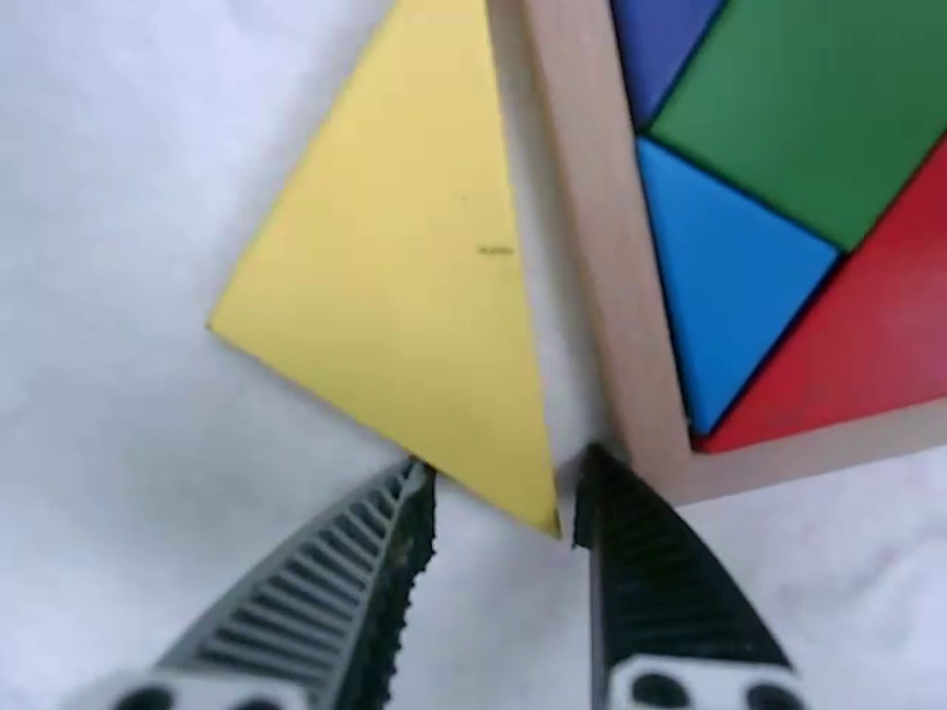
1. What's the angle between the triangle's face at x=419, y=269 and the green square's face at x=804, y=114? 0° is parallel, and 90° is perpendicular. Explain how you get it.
Normal (right, down, forward): [0.00, 0.35, -0.94]
Other normal: [-0.02, 0.37, -0.93]
Result: 1 deg
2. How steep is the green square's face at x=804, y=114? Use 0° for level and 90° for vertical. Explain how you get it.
Normal (right, down, forward): [-0.02, 0.37, -0.93]
Up: [0.00, 0.35, -0.94]
Result: 1 deg
